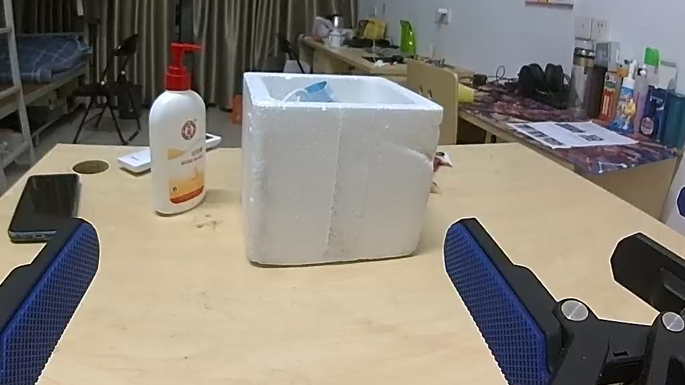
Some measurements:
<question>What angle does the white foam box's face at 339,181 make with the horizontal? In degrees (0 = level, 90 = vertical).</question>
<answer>90°</answer>
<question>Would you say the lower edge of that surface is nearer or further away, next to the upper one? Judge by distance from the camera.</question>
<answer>Further away</answer>
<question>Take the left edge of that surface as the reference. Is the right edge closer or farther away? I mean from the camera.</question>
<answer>Farther away</answer>
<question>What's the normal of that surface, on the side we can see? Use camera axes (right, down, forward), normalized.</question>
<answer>x=0.26, y=0.43, z=-0.86</answer>
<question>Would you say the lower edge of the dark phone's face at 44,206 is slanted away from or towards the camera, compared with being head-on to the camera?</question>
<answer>Towards the camera</answer>
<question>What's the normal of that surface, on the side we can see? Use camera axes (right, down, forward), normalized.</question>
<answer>x=0.10, y=-0.90, z=-0.42</answer>
